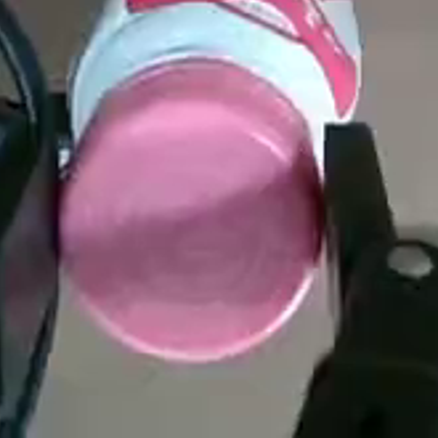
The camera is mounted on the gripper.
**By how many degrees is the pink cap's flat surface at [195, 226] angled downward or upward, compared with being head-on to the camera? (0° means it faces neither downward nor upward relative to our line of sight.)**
21° down.

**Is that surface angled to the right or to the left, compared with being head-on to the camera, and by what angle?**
4° left.

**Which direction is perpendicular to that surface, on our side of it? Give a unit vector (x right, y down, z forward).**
(-0.04, 0.35, -0.94)

